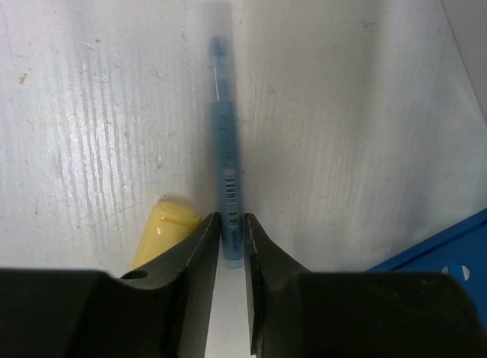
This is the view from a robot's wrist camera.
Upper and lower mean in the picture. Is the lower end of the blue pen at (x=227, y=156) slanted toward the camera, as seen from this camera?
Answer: No
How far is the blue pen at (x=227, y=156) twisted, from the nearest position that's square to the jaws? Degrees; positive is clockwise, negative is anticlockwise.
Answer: -5
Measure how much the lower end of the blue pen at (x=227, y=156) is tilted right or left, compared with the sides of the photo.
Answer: Right by 5 degrees
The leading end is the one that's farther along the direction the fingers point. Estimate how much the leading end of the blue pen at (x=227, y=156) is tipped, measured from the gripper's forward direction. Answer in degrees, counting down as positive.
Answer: -55
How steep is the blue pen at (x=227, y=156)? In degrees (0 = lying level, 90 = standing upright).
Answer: 2 degrees
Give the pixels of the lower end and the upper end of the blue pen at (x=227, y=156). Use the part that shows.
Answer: (x=236, y=268) and (x=217, y=36)
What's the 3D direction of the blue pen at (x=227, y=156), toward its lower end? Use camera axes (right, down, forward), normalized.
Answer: (0.06, 0.97, 0.24)
